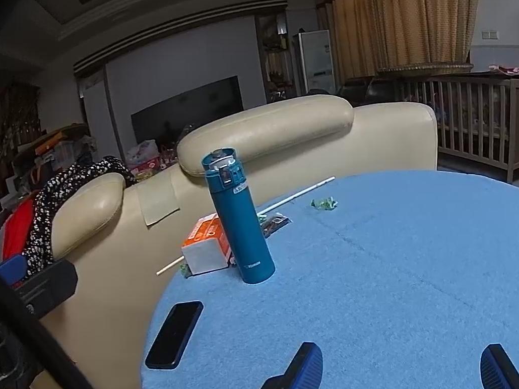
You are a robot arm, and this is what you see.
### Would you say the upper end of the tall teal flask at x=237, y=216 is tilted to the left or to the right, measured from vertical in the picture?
left

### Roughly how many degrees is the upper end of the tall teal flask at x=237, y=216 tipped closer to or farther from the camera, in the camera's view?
21° closer

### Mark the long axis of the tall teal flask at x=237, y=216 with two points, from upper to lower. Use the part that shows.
x=217, y=149 and x=261, y=282

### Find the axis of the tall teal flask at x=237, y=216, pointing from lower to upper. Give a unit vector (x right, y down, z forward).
x=-0.28, y=-0.91, z=-0.30

